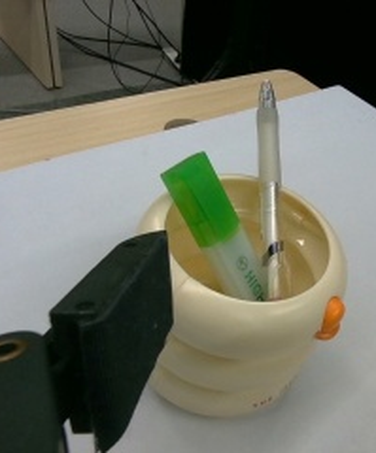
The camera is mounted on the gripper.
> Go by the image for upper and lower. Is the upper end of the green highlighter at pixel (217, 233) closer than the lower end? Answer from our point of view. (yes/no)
Yes.
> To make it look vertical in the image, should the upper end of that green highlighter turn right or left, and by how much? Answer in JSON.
{"turn": "right", "degrees": 28}
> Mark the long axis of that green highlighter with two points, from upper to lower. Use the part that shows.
(180, 161) and (254, 303)
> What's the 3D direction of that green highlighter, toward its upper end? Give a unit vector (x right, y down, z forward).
[-0.46, -0.85, -0.25]
